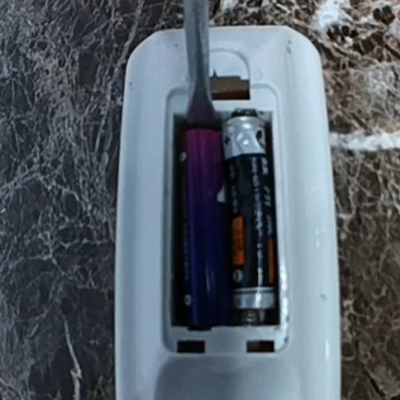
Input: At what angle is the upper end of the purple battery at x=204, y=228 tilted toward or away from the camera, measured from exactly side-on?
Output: 10° away from the camera
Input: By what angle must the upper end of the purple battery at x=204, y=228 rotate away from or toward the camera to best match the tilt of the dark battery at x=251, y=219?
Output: 0°
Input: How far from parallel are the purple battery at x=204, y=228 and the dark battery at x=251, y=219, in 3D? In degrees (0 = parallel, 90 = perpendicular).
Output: 0°
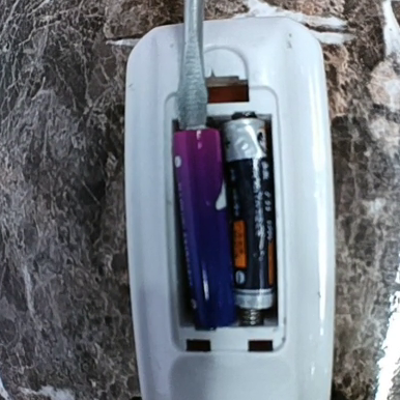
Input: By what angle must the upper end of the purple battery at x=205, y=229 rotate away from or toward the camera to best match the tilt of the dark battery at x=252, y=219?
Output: turn it 1° away from the camera
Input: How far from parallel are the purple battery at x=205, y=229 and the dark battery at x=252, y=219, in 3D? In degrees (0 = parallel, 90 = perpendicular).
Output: 3°
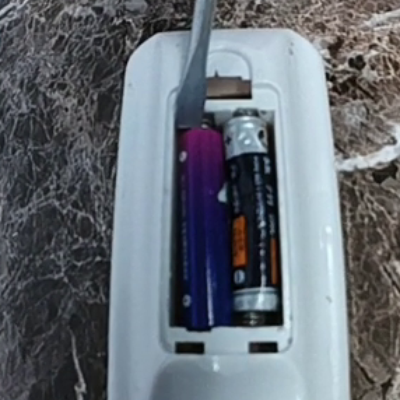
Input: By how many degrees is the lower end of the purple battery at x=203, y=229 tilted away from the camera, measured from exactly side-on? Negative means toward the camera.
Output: -16
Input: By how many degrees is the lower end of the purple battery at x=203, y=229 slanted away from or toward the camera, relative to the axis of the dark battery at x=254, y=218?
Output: 0°
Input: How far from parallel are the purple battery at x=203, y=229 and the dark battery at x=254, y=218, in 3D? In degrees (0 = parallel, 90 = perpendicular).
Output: 1°
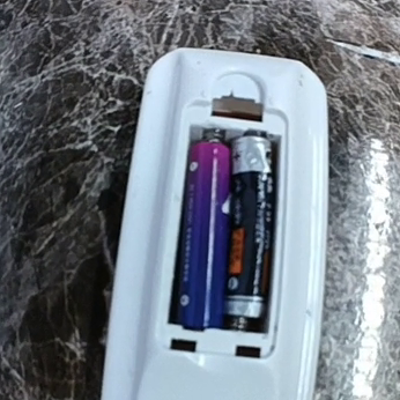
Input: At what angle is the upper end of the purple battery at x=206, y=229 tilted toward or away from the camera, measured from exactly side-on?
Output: 15° away from the camera
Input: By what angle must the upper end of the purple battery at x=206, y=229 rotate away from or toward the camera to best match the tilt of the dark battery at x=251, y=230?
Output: turn it 1° toward the camera
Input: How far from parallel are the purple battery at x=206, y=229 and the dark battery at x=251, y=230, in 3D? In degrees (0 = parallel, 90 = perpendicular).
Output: 1°
